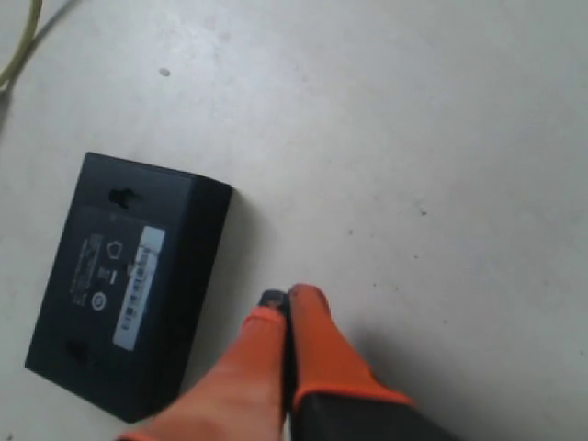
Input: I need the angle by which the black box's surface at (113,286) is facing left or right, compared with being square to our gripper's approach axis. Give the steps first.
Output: Normal (right, down, forward): [-0.41, -0.11, -0.91]
Fingers: [-0.01, -0.39, 0.92]
Result: left by 29 deg
